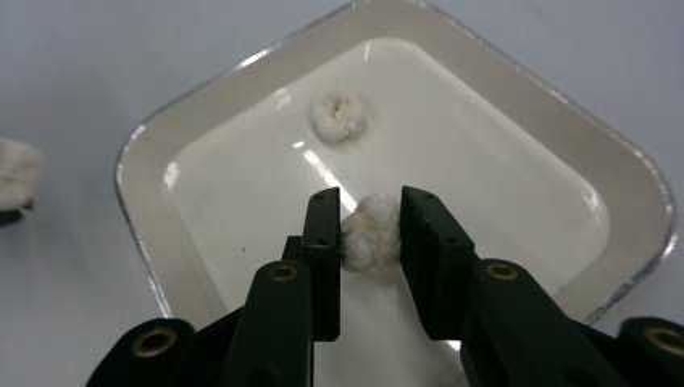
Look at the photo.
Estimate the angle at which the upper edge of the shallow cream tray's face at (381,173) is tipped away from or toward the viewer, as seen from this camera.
Away by 31°.
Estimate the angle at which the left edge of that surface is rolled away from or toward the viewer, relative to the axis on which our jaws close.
Away by 7°.
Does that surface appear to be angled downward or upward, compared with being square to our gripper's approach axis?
Up.
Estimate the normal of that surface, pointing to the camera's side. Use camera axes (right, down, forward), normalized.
(-0.12, -0.46, -0.88)
